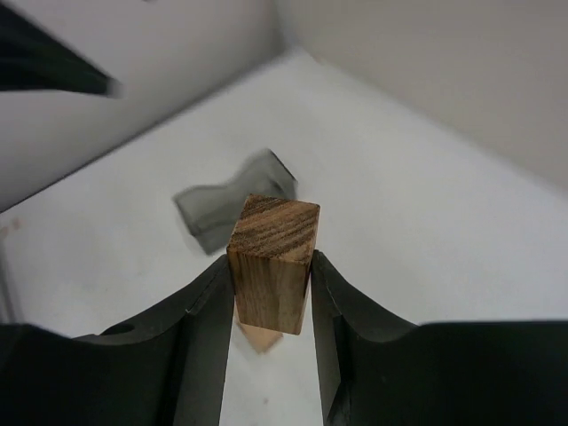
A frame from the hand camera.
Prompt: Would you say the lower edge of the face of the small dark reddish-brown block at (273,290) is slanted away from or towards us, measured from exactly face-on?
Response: away from us

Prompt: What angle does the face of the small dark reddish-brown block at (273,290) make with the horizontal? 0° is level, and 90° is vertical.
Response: 80 degrees

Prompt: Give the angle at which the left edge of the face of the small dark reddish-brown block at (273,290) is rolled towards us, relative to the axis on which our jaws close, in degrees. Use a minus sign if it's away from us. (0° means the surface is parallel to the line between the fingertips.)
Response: -12

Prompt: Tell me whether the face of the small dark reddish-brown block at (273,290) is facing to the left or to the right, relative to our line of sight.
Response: to the left

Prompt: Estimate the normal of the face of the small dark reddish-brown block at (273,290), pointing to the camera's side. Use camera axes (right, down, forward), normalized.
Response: (-0.21, 0.69, -0.70)

